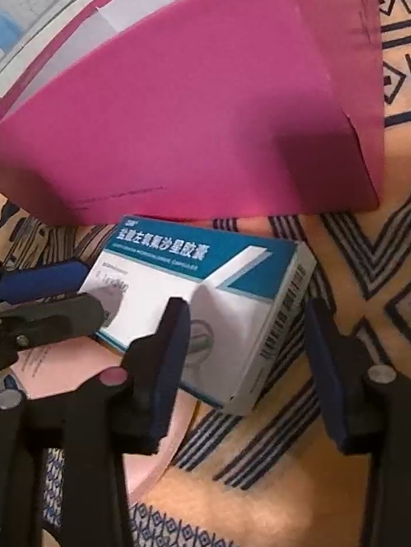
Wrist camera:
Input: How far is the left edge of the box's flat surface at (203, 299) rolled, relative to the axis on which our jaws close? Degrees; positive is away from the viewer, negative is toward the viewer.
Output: 30
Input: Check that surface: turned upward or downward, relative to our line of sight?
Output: up
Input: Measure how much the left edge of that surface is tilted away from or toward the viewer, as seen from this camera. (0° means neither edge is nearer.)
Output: away by 38°
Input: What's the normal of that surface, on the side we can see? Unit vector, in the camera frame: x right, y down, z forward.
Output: [-0.58, -0.40, -0.71]
